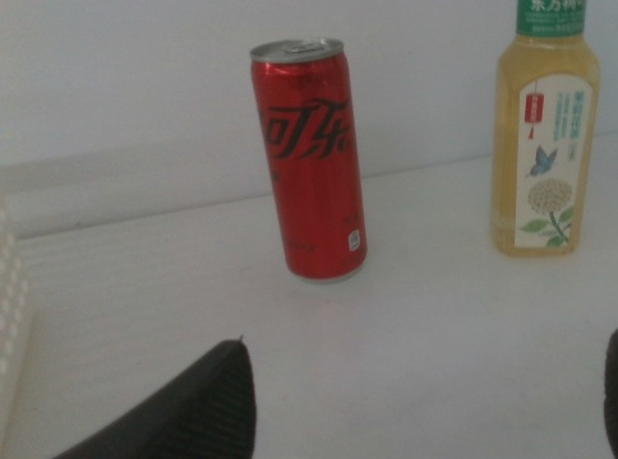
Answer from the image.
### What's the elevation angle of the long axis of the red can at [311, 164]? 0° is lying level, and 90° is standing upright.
83 deg

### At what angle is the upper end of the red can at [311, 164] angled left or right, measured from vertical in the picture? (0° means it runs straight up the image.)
8 deg left

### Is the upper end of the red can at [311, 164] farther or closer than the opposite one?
closer

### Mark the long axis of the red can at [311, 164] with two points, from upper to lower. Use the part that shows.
[295, 39] and [327, 281]

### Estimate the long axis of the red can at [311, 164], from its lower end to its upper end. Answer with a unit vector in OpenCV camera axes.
x=-0.11, y=-0.81, z=-0.58

